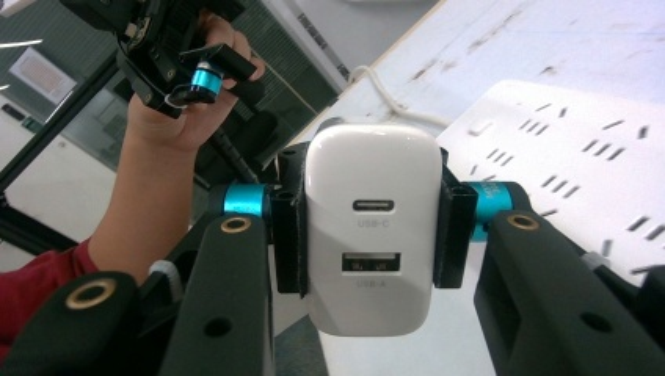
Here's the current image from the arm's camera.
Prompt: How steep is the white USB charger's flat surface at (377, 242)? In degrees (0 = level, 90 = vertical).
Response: 71°

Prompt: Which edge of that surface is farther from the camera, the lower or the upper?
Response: the lower edge

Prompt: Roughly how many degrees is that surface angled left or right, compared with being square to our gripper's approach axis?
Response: 3° left

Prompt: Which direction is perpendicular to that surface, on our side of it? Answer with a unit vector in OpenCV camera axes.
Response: (-0.04, 0.24, -0.97)

